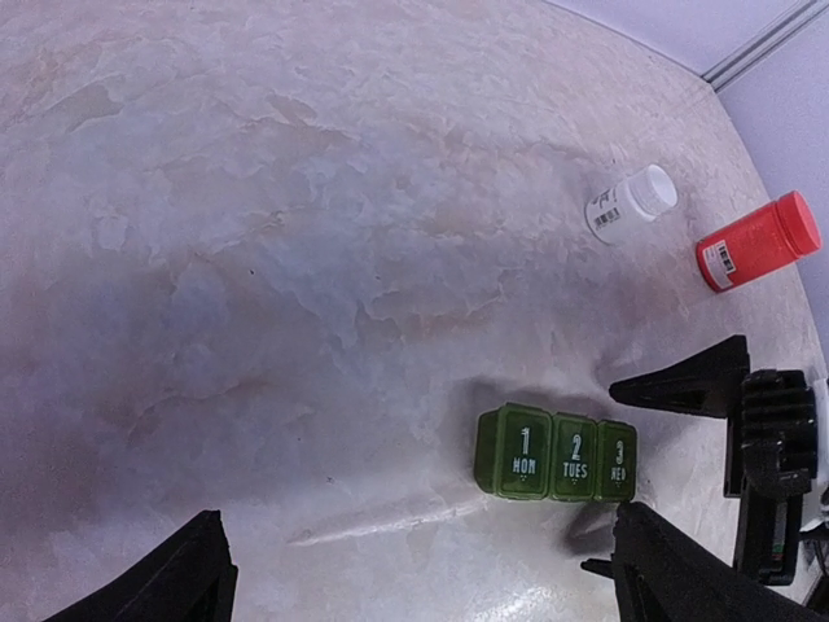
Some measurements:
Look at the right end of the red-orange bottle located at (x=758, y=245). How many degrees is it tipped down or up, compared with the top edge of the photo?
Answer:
27 degrees up
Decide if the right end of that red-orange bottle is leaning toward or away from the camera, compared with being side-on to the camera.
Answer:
Toward the camera
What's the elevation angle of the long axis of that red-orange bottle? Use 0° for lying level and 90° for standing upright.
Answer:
89 degrees
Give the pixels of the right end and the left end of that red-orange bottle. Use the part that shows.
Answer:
(x=813, y=216) and (x=702, y=272)
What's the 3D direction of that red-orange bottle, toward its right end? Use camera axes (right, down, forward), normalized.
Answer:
(0.39, -0.32, -0.86)
